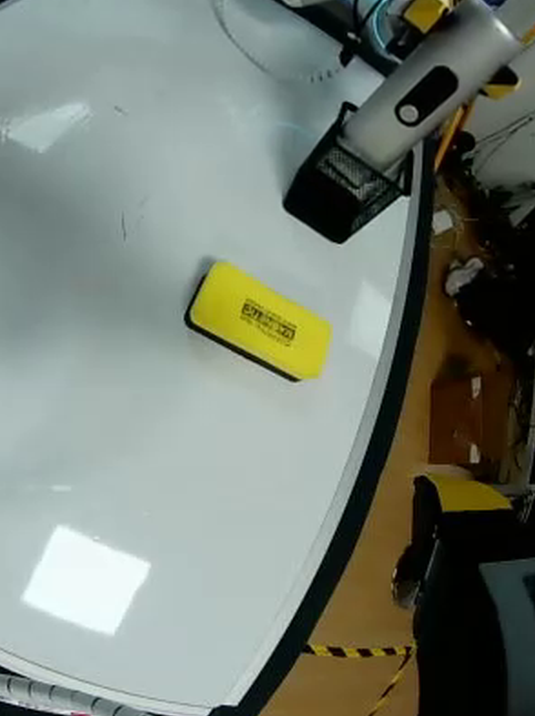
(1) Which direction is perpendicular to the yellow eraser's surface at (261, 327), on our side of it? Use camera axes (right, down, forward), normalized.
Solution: (0.45, -0.12, -0.88)
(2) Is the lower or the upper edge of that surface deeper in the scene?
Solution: Upper.
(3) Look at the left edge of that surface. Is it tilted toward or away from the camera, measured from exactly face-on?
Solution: Toward.
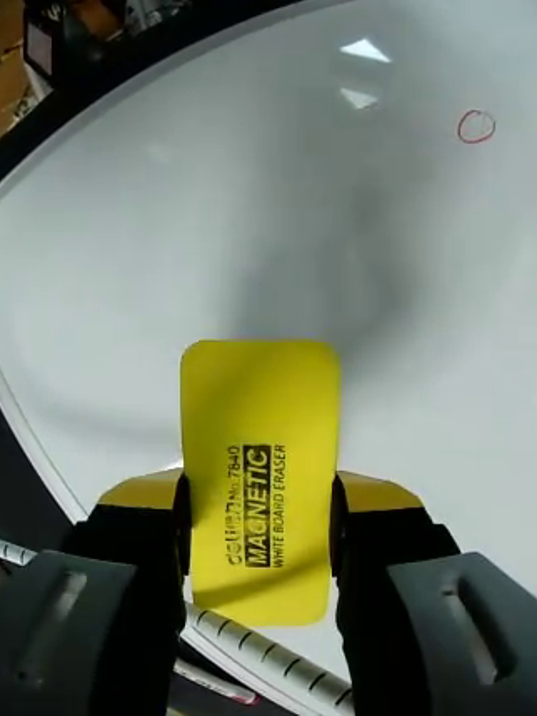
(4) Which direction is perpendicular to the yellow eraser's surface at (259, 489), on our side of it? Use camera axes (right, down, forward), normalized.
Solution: (-0.03, -0.05, -1.00)
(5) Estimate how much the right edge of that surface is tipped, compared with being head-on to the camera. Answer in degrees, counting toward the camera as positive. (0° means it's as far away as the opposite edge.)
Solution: 3
